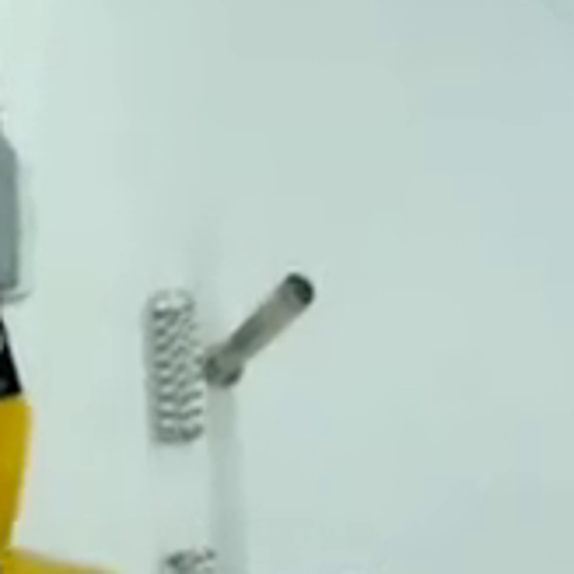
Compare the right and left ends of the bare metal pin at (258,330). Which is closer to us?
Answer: right
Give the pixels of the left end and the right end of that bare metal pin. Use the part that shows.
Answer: (208,379) and (307,280)
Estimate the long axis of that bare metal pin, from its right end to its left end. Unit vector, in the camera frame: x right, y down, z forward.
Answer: x=-0.47, y=0.48, z=0.74
